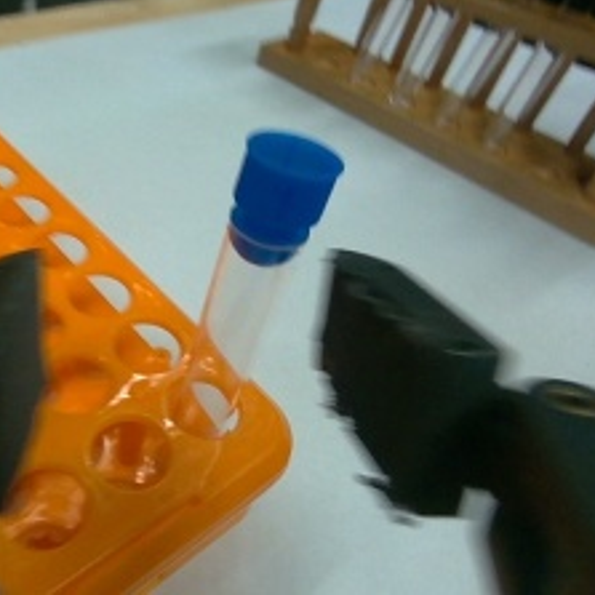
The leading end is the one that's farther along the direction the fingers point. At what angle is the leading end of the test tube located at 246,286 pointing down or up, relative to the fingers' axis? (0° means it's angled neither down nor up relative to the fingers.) 63 degrees down.
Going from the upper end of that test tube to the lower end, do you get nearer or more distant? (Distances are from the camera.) More distant.
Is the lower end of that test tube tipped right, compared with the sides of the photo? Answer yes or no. No.
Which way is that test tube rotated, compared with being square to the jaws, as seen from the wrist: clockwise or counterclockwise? Clockwise.
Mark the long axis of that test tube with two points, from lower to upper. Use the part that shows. 189,431 and 304,137
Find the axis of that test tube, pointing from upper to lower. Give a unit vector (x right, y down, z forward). x=-0.32, y=0.68, z=0.66
